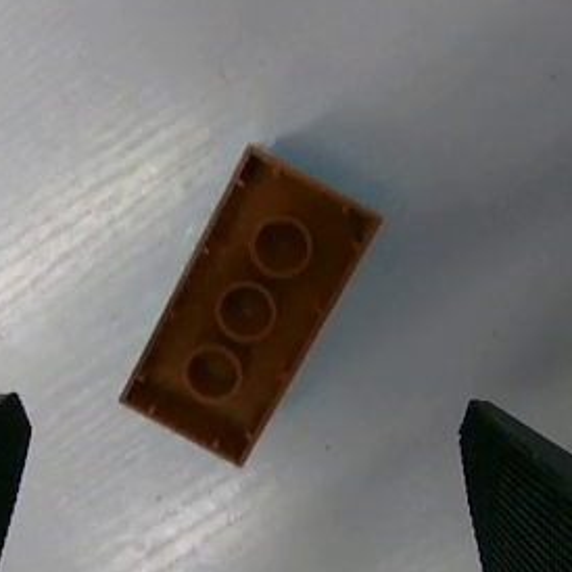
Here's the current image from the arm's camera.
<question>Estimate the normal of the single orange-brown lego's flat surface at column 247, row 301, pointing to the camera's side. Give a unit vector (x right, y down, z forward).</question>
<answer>x=-0.11, y=0.23, z=-0.97</answer>
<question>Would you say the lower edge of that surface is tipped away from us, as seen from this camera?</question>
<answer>yep</answer>
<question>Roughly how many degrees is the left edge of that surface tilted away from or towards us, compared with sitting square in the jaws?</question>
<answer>7 degrees away</answer>
